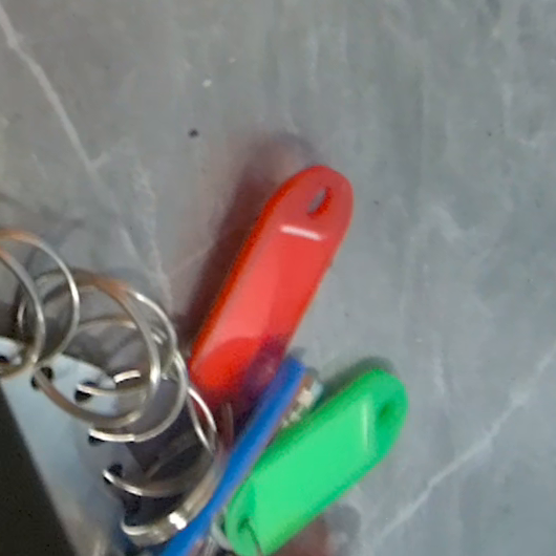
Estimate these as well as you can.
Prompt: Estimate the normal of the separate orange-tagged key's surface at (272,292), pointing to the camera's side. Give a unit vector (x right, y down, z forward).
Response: (0.65, 0.48, -0.59)

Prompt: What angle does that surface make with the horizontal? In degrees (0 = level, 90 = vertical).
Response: 1 degree

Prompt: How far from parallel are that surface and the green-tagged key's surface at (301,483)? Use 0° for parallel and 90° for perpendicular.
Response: 5 degrees

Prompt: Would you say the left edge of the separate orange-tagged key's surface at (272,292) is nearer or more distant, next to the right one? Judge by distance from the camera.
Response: Nearer

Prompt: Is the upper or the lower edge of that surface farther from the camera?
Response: The lower edge

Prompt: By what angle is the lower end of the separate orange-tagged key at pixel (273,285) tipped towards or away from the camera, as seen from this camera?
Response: Away from the camera by 9 degrees

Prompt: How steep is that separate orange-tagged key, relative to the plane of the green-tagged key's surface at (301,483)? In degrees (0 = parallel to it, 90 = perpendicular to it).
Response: 2 degrees

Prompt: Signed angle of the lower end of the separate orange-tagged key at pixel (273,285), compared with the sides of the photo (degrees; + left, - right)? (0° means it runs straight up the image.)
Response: 28

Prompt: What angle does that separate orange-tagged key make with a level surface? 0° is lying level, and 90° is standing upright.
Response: 1 degree

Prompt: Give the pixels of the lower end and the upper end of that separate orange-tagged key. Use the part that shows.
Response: (212,403) and (333,170)

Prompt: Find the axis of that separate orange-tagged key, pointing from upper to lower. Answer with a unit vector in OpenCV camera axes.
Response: (-0.51, 0.85, 0.14)

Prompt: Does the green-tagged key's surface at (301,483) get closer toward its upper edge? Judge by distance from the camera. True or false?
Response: True

